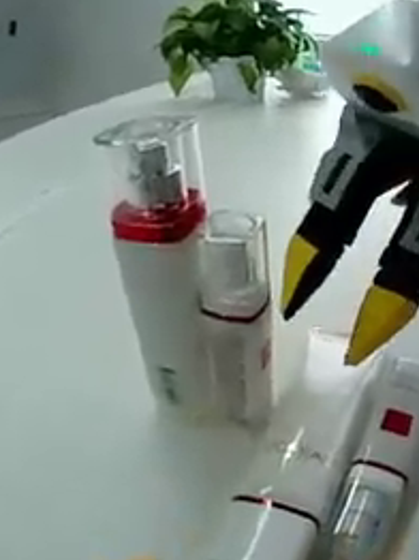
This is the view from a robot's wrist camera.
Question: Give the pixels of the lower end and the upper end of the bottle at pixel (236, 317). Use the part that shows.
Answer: (245, 425) and (226, 209)

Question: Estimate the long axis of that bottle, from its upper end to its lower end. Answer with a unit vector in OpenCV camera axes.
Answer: x=0.11, y=0.85, z=0.52

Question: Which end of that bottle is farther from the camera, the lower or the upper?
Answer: Lower

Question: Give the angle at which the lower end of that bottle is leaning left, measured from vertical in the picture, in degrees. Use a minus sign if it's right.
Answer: -5

